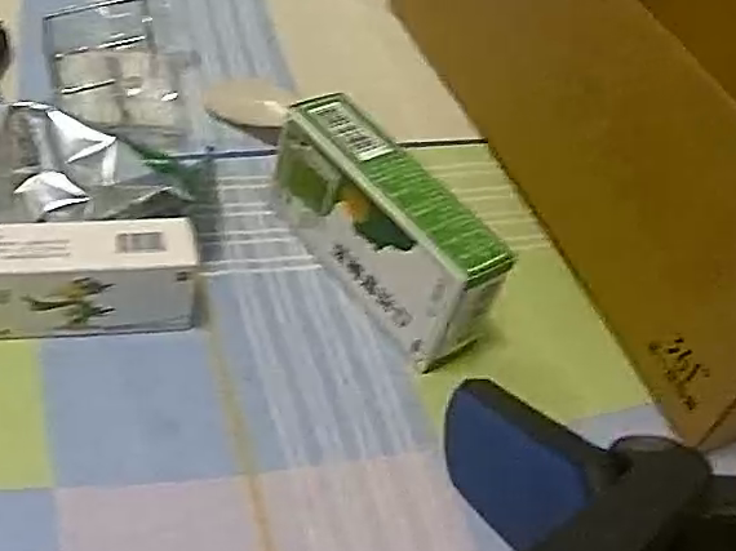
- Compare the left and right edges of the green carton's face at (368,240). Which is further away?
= left
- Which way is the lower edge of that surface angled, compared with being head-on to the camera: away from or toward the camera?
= away
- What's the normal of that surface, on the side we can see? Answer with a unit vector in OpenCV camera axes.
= (-0.75, 0.31, -0.59)
